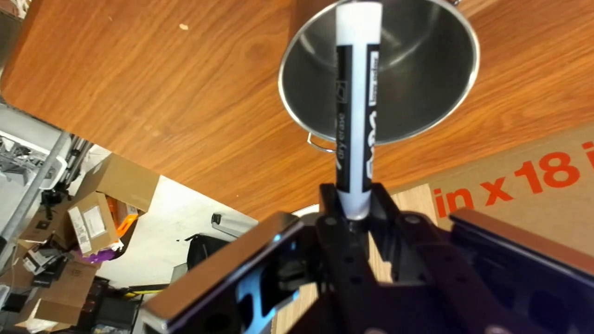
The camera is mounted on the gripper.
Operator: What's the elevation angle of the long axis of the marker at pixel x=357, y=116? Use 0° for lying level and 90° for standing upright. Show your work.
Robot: Ends: upper x=358, y=1; lower x=355, y=219
Axis, lower to upper (right, down, forward): [-0.05, -0.94, -0.35]
Up: [-0.08, 0.82, -0.56]
Result: 35°
